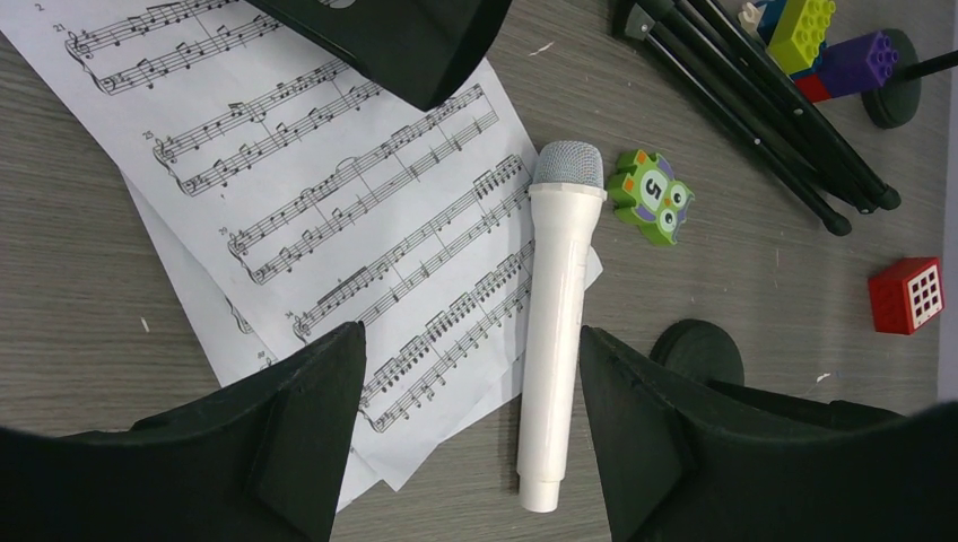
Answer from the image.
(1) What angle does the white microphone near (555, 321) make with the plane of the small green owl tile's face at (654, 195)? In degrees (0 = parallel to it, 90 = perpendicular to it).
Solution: 4 degrees
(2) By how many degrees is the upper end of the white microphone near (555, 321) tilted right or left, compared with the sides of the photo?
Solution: 6 degrees right
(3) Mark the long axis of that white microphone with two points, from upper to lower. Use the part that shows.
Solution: (573, 141) and (536, 511)
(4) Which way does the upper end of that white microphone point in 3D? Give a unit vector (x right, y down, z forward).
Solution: [0.09, -1.00, -0.04]
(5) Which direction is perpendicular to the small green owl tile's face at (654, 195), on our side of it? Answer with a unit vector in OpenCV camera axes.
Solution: [0.48, 0.00, -0.88]
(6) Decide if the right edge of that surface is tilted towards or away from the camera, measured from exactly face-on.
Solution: away from the camera
